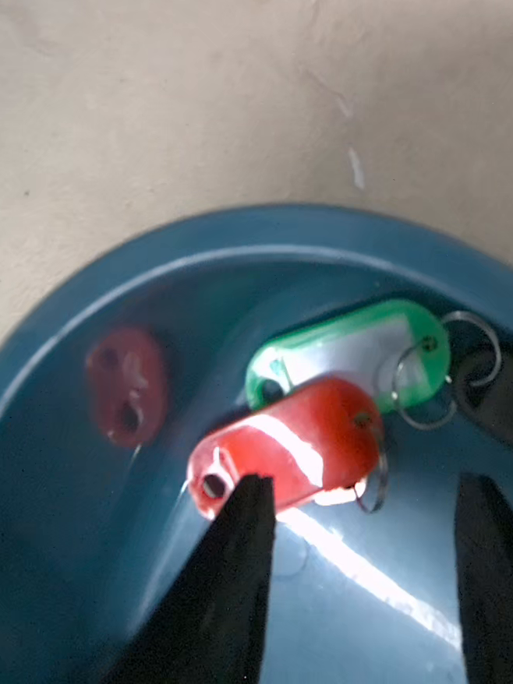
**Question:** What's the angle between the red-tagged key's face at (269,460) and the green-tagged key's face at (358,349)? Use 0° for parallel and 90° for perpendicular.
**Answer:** 5 deg

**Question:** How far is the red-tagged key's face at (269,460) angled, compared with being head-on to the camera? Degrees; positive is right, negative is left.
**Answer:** -24

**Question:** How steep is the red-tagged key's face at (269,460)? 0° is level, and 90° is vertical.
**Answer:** 5 deg

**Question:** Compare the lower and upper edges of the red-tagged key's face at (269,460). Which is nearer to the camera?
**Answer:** upper

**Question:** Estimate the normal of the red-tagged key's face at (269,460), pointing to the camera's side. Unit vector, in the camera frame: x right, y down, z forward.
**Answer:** (-0.39, 0.25, -0.88)

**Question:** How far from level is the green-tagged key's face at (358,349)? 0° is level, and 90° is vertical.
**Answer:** 2 deg

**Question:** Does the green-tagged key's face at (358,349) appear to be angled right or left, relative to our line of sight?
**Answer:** left

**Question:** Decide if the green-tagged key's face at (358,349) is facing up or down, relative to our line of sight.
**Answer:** down

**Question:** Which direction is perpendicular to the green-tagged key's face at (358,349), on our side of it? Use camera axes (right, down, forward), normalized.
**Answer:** (-0.38, 0.17, -0.91)

